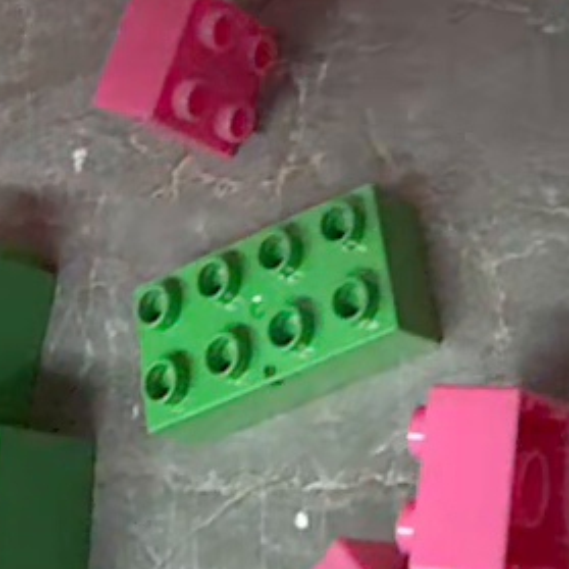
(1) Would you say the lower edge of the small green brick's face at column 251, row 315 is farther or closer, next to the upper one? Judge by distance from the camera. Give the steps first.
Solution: Normal (right, down, forward): x=-0.56, y=-0.22, z=-0.80
Result: closer
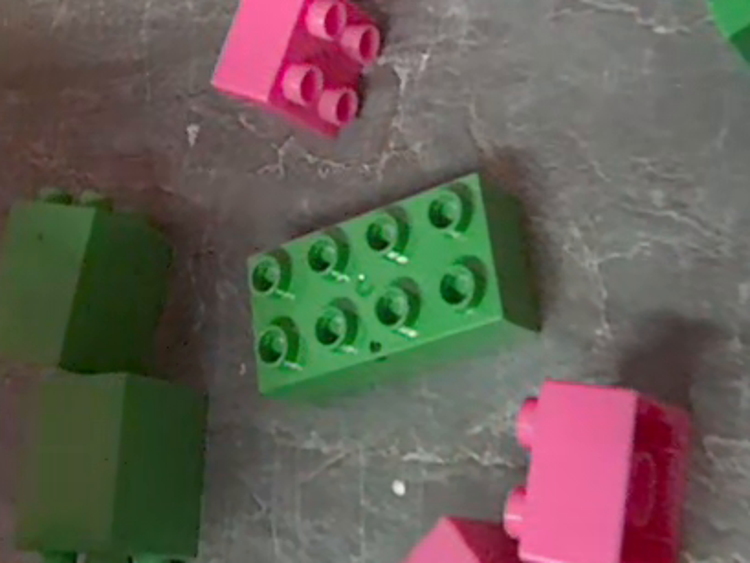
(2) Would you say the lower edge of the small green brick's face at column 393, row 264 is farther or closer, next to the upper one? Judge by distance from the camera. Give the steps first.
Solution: Normal (right, down, forward): x=-0.51, y=-0.21, z=-0.83
Result: closer
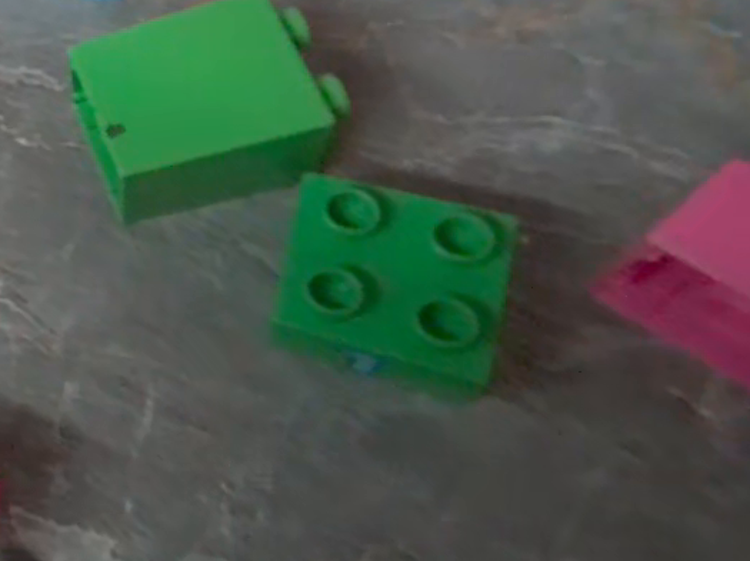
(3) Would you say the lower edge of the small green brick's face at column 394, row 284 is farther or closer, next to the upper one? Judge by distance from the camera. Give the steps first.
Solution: Normal (right, down, forward): x=0.16, y=-0.27, z=-0.95
Result: closer
